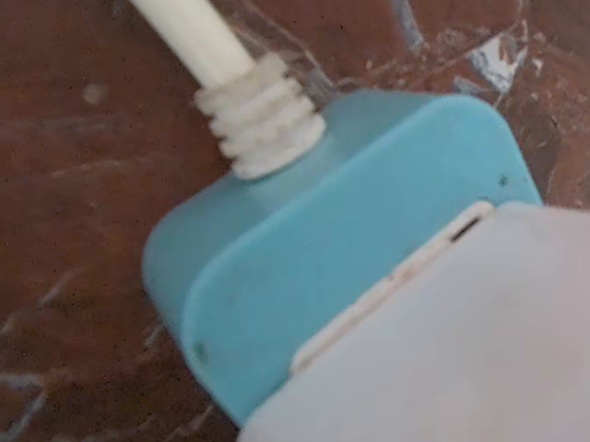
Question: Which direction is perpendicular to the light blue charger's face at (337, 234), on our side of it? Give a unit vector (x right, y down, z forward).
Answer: [0.12, -0.03, -0.99]

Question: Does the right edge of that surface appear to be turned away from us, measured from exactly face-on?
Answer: yes

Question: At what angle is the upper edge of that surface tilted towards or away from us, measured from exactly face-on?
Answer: away from us by 1°

